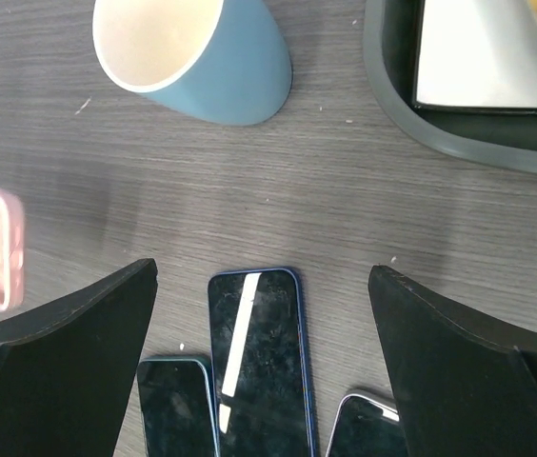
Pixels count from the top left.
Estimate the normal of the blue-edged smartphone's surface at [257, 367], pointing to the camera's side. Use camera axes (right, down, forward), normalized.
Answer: (-0.43, -0.05, -0.90)
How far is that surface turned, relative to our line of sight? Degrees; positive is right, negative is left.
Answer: -28
